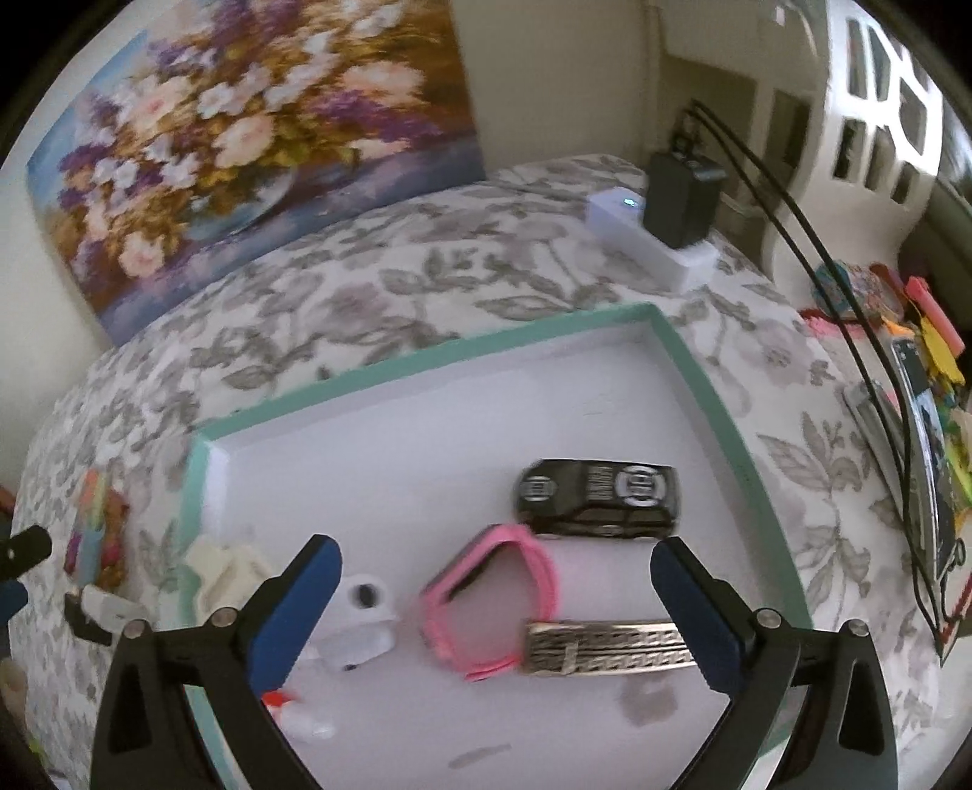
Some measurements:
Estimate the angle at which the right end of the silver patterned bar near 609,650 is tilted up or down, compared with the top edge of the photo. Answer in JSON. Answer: {"direction": "none", "degrees": 0}
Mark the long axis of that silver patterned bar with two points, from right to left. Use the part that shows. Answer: 695,646 and 523,646
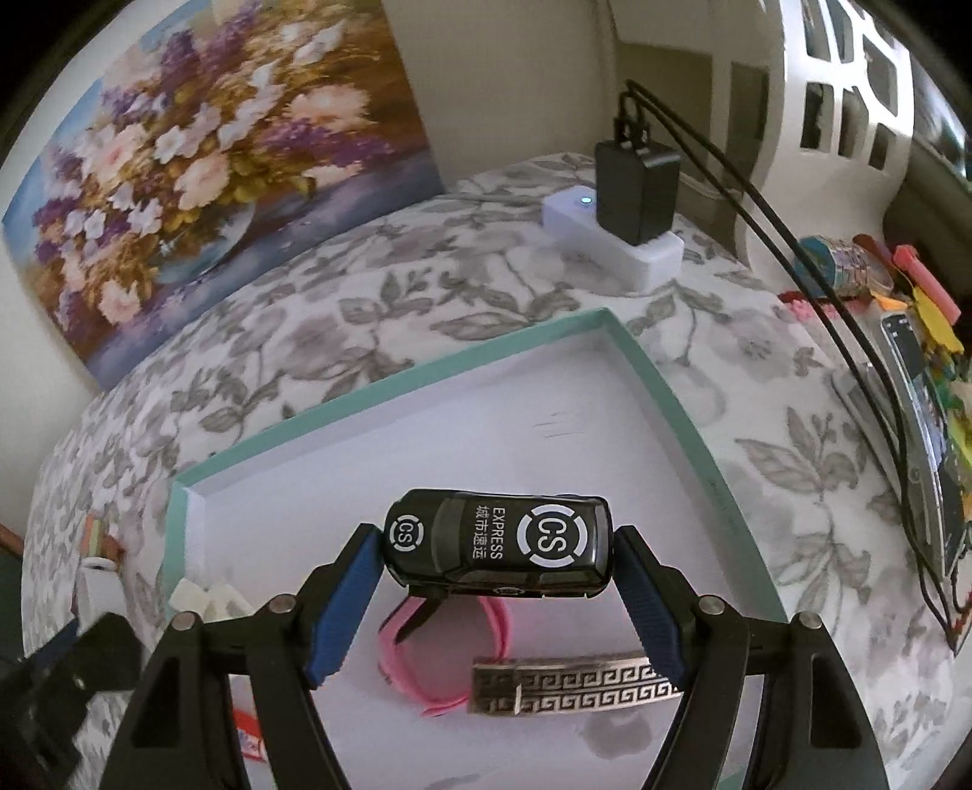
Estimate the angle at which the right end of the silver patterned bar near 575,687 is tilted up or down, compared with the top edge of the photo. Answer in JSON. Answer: {"direction": "up", "degrees": 4}
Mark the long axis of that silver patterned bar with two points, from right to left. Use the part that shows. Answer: 680,673 and 469,687
